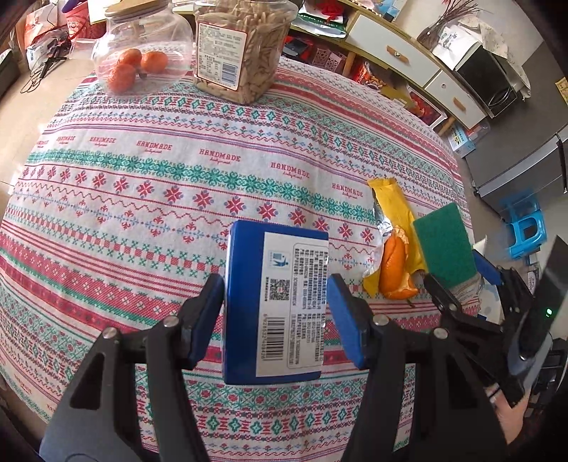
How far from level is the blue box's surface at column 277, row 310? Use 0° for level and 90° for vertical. 3°
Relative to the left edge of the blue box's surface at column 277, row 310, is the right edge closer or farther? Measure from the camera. farther
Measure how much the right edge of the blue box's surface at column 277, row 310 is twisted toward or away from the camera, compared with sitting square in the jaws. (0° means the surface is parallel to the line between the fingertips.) away by 16°
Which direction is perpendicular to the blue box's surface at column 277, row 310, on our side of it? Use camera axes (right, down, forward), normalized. [0.33, -0.24, -0.91]
